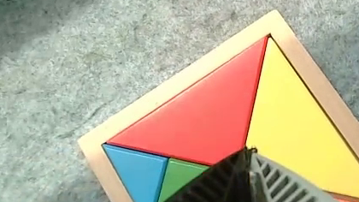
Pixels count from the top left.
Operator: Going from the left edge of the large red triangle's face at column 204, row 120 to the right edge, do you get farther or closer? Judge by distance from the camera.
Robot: closer
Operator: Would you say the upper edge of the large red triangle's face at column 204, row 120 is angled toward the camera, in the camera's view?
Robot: no
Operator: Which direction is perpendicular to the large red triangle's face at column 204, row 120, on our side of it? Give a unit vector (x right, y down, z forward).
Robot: [-0.32, -0.19, -0.93]
